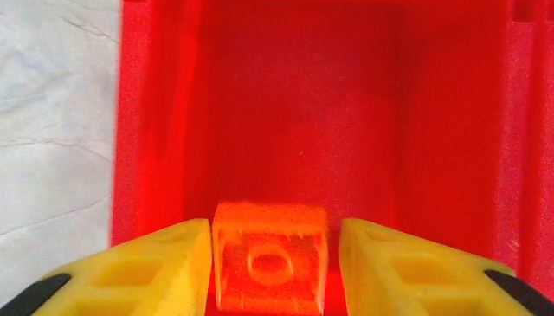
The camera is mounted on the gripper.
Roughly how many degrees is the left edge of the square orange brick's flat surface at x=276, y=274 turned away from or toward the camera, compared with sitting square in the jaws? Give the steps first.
Normal (right, down, forward): (0.03, 0.21, -0.98)
Line between the fingertips: (1.00, -0.01, 0.01)
Result: 1 degree toward
